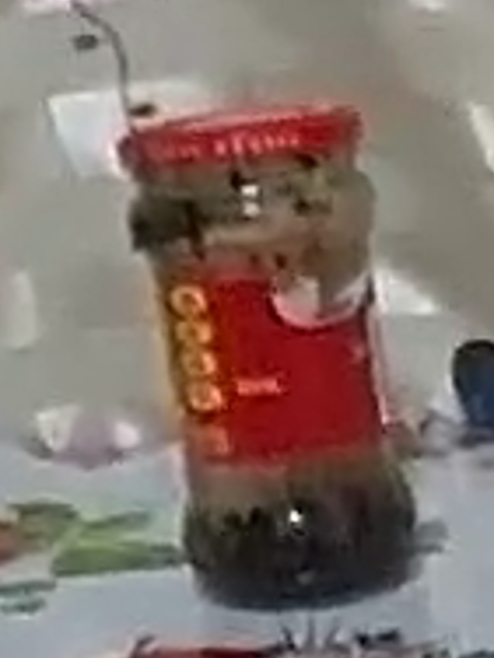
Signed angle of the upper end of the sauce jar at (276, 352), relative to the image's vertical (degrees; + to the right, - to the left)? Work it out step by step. Ends: upper (244, 98); lower (304, 609)
Result: -7
